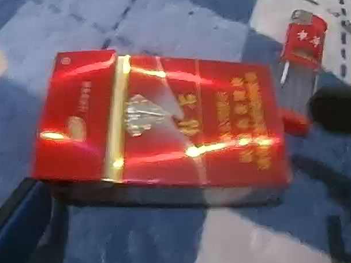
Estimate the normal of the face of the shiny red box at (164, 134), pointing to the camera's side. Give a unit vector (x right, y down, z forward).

x=0.05, y=-0.42, z=-0.91

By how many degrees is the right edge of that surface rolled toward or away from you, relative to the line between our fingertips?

Away by 5°

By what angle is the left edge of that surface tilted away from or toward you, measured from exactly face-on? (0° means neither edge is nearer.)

Toward by 2°

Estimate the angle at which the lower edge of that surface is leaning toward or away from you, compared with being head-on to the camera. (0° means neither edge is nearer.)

Toward by 24°

